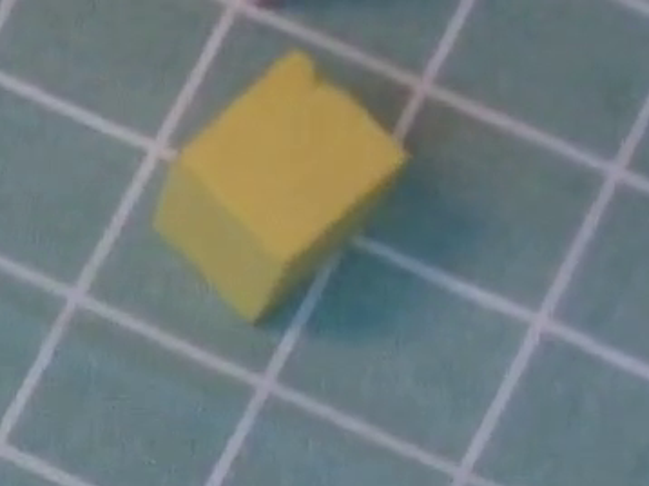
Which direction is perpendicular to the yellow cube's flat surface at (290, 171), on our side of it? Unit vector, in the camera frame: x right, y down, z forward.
x=0.19, y=-0.37, z=-0.91
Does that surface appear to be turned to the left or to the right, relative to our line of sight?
right
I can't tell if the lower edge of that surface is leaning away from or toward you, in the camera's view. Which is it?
toward
